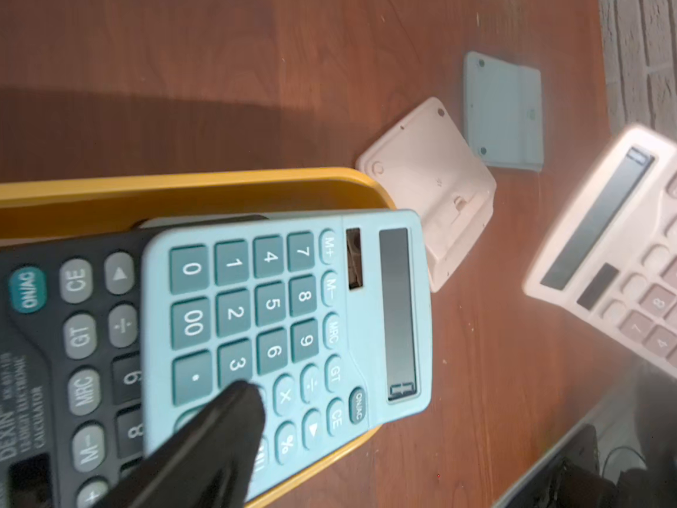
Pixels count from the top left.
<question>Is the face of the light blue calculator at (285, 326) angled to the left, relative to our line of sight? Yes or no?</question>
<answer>no</answer>
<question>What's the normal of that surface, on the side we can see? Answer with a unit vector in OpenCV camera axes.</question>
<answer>x=0.50, y=0.07, z=-0.87</answer>
